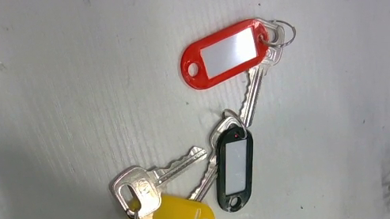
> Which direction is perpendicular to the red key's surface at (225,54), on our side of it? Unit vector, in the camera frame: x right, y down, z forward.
(0.46, 0.06, -0.89)
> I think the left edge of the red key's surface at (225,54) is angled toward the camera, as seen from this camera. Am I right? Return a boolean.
True
